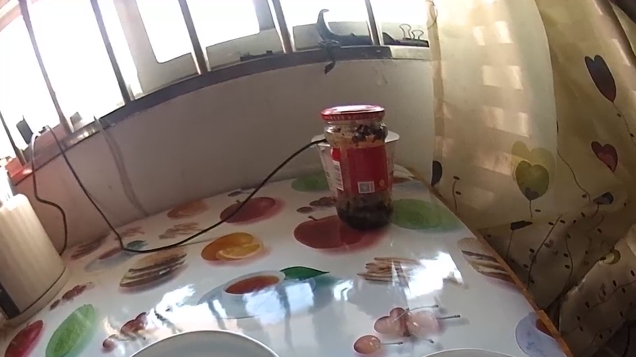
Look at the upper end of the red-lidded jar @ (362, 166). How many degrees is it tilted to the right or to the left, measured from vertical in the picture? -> Left by 7 degrees.
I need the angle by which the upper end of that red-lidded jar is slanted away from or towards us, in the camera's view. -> Towards by 17 degrees.
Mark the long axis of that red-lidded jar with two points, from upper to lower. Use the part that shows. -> (353, 105) and (368, 228)
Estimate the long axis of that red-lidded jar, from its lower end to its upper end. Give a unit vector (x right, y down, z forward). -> [-0.15, -0.94, -0.30]
